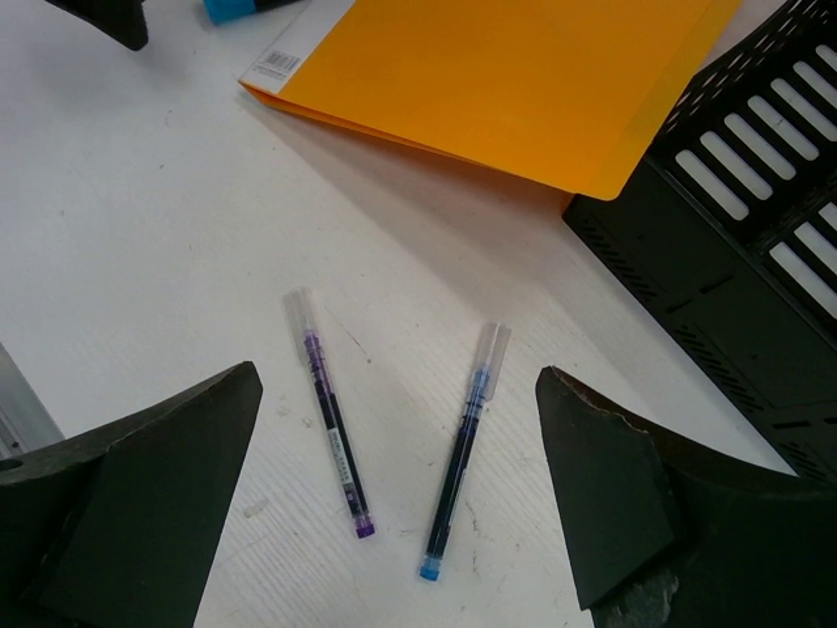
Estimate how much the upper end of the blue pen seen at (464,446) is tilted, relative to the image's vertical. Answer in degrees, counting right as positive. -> 16
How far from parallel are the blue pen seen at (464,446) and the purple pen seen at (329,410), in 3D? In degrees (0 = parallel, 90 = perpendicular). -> 37 deg
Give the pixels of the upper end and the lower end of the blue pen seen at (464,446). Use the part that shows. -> (498,324) and (426,578)
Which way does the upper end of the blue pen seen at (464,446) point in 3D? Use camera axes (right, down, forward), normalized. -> (0.30, -0.90, 0.32)
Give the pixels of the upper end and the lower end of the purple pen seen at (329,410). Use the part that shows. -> (294,290) and (367,536)
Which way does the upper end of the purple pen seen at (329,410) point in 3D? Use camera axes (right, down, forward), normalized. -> (-0.33, -0.89, 0.32)
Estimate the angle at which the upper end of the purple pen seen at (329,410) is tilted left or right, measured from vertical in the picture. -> 17 deg left
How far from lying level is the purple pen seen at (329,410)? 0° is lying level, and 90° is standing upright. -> 4 deg
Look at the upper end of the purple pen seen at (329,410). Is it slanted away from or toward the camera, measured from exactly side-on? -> away
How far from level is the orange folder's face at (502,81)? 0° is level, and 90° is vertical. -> 19 deg
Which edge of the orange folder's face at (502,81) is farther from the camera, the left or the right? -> left
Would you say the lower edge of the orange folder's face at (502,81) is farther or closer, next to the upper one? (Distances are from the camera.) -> closer
